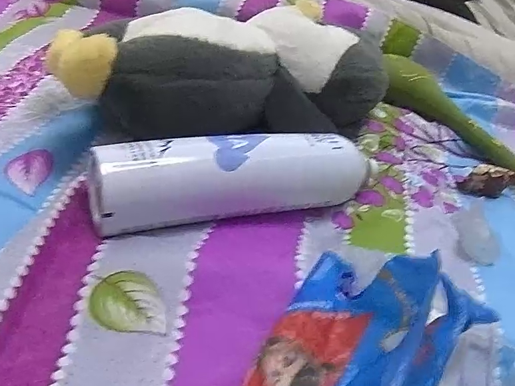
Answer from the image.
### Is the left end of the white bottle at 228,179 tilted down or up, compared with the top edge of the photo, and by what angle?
5 degrees down

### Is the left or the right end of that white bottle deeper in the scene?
right

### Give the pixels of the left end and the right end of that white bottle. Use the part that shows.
88,196 and 369,170

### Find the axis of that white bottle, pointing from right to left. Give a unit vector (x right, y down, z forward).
(-0.87, 0.08, -0.48)

